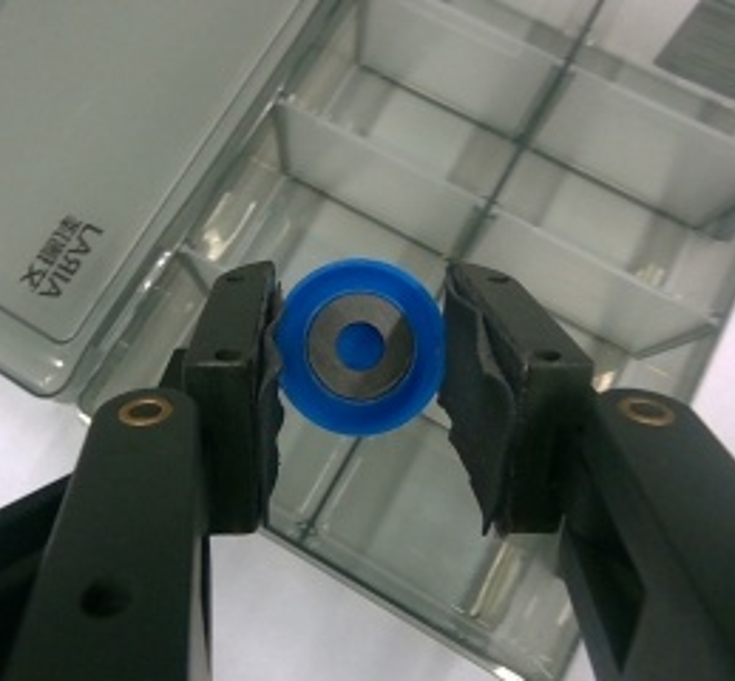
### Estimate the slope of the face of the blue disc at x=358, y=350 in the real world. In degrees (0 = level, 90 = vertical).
13°

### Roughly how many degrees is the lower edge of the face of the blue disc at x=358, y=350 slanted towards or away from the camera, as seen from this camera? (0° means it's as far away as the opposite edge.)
away by 2°

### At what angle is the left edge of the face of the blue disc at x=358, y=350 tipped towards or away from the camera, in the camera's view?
towards by 1°

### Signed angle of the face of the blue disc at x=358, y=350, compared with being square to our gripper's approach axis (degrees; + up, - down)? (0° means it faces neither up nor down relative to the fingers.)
16

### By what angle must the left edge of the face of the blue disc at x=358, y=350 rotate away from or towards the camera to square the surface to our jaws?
turn it towards the camera by 3°

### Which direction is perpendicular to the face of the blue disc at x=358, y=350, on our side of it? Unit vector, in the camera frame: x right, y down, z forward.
x=0.02, y=0.02, z=-1.00

